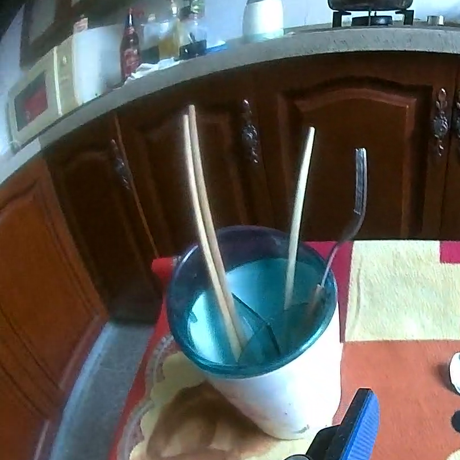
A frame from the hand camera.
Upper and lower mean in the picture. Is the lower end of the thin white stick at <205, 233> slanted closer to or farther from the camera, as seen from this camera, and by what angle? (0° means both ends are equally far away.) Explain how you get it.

Ends: lower <242, 356>; upper <188, 107>
Axis, upper to lower (right, down, forward): (0.26, 0.97, -0.03)
Result: Closer by 3°.

